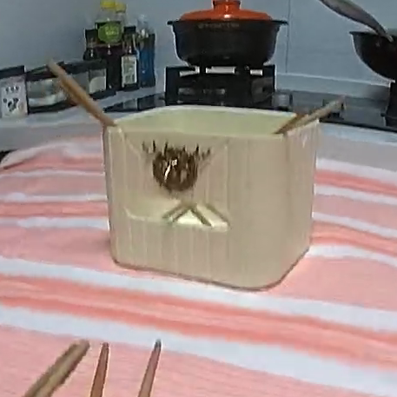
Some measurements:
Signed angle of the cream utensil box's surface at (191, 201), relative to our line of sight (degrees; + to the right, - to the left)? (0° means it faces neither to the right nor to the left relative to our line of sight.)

-29

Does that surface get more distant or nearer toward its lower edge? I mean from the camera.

More distant

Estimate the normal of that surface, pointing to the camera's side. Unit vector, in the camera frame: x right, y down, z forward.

[-0.46, 0.28, -0.85]

